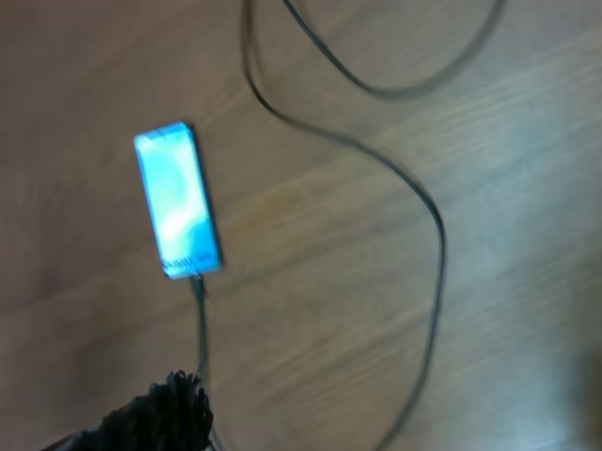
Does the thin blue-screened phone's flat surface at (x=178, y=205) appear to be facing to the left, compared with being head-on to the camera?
Yes.
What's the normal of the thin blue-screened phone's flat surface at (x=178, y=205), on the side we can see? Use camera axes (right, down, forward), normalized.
x=-0.51, y=0.05, z=-0.86
